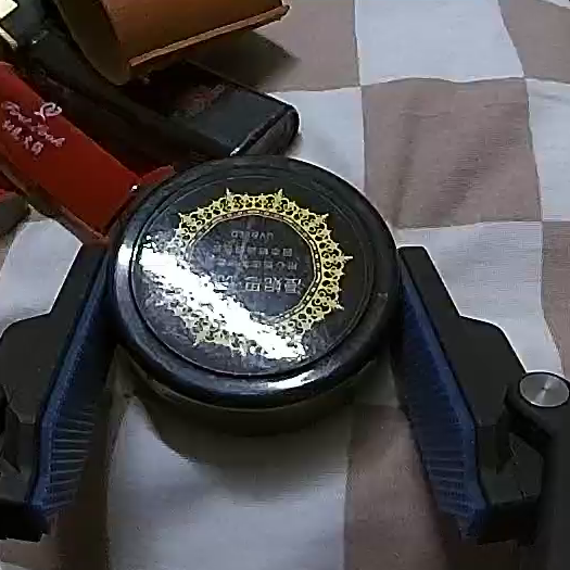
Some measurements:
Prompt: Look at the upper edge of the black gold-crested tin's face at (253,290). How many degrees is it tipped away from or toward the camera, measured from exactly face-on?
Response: Away by 24 degrees

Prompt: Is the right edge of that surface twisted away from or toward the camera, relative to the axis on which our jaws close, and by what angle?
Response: Toward by 1 degree

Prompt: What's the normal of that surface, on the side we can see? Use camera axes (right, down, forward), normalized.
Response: x=0.02, y=-0.41, z=-0.91

